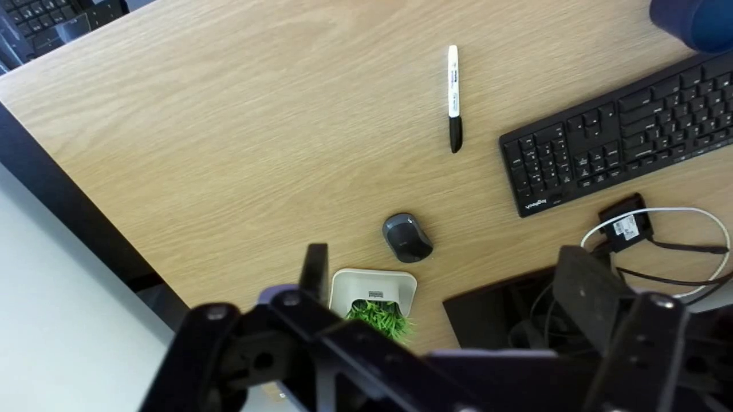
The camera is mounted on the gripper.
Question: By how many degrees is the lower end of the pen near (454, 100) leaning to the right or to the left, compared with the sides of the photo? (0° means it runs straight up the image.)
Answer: 3° to the right.

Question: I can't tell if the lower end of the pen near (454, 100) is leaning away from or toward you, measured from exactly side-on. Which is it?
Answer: Away from me.

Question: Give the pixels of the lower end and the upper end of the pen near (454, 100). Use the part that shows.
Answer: (456, 152) and (451, 45)

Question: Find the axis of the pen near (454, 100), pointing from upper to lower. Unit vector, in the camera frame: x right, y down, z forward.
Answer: x=0.16, y=0.84, z=0.52

